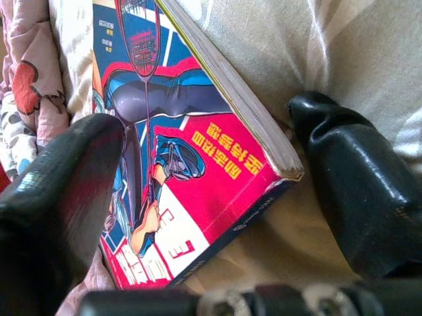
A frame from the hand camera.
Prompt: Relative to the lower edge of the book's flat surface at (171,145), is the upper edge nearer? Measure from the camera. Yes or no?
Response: Yes.

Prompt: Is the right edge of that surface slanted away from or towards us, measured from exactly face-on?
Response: Towards.

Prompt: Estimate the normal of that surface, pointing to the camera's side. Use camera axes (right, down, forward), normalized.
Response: [-0.79, 0.14, -0.59]

